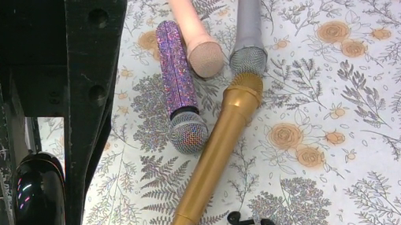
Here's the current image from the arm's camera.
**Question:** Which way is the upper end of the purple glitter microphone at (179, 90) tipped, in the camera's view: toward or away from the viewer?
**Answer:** Away from the viewer.

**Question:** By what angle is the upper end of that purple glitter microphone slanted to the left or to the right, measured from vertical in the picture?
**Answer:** 11° to the left.

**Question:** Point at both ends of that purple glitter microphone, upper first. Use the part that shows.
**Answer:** (166, 20) and (192, 154)

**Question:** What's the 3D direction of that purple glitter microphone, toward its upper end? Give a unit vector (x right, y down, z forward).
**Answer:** x=-0.19, y=-0.75, z=0.64

